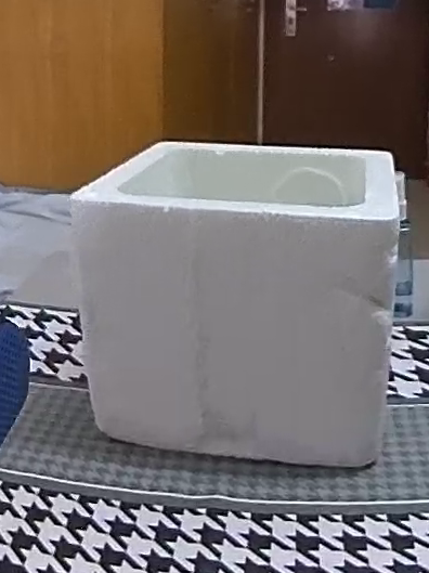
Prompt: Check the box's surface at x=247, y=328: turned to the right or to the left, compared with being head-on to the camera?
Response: left

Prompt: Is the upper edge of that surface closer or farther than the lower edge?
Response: closer

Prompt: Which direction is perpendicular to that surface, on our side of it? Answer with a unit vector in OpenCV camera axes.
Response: x=-0.21, y=0.39, z=-0.90

